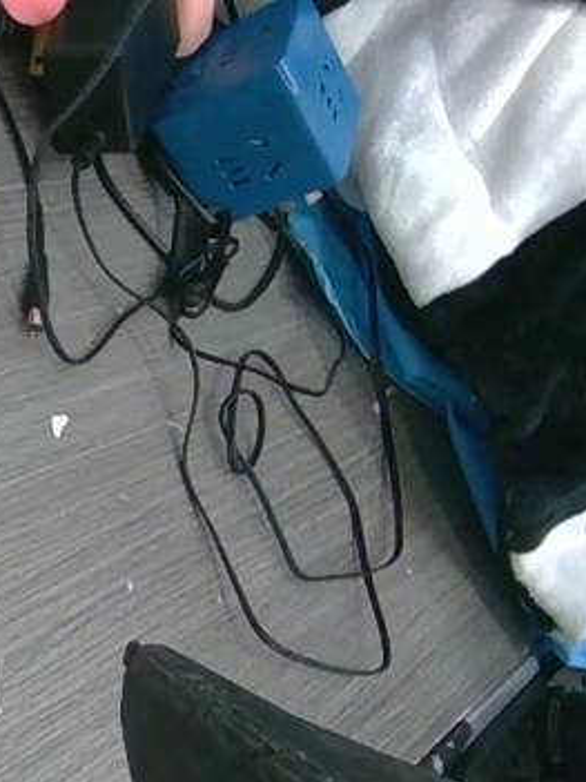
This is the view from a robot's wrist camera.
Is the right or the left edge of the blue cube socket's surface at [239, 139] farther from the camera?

left

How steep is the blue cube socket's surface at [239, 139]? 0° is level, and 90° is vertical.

89°

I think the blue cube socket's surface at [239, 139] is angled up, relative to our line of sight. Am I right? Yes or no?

no

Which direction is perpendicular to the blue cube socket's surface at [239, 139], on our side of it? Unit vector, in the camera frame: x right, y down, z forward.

(-0.14, 0.68, -0.72)

